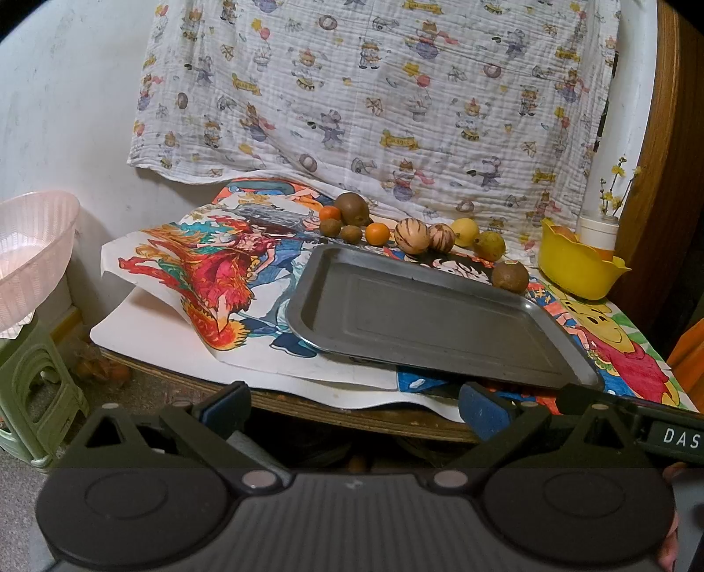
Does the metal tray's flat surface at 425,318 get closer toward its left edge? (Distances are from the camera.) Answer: yes
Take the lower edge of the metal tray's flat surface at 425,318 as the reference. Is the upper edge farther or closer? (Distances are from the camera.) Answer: farther
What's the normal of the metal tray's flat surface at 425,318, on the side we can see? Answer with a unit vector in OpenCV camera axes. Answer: [0.23, -0.87, -0.45]
